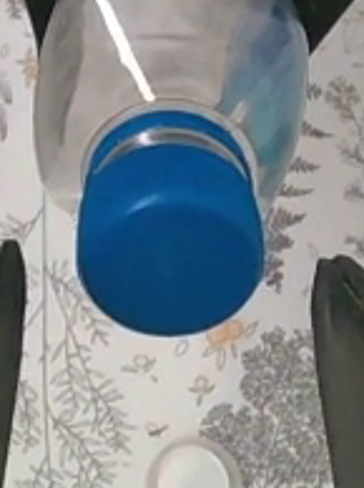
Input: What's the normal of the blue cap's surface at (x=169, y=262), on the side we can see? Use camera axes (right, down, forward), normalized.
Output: [0.08, 0.54, -0.84]
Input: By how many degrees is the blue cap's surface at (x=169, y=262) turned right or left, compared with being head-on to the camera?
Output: right by 5 degrees
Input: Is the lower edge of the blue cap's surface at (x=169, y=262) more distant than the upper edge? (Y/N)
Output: Y
